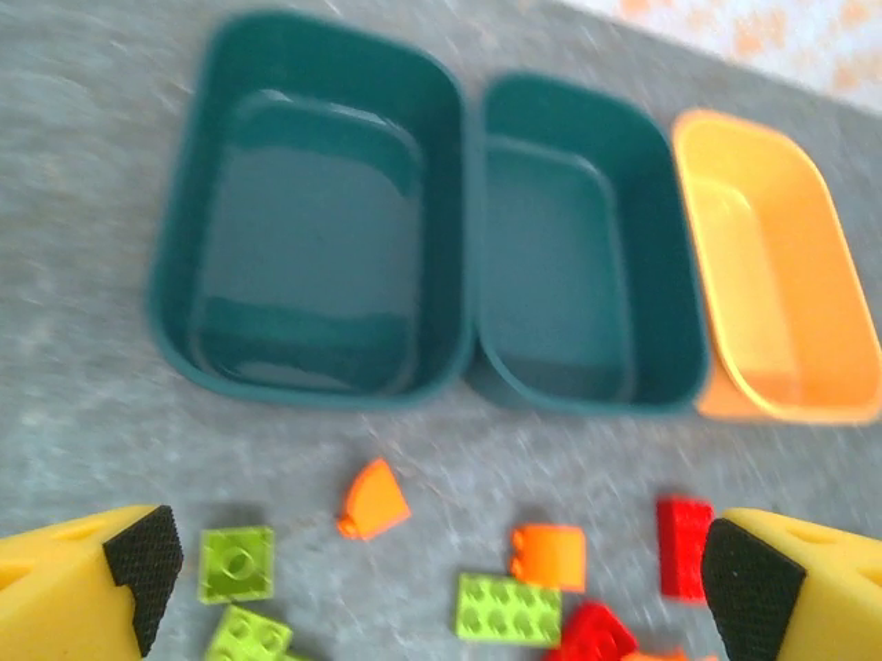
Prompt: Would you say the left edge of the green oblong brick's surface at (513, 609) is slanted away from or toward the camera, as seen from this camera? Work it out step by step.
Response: Normal (right, down, forward): [0.32, -0.35, -0.88]
Result: toward the camera

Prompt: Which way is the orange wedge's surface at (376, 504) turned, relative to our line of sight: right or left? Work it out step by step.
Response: Normal (right, down, forward): [0.32, -0.33, -0.89]
Result: right

